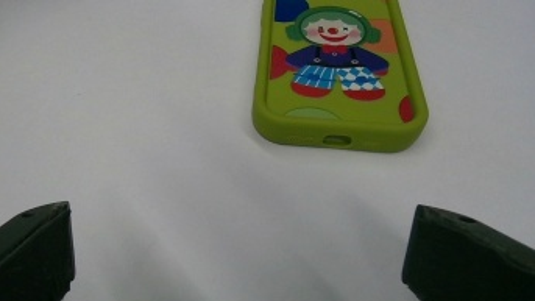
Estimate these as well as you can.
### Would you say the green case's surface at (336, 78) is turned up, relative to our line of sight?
yes

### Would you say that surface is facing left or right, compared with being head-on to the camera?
right

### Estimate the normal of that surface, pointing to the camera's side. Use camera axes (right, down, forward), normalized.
[0.08, -0.63, -0.78]

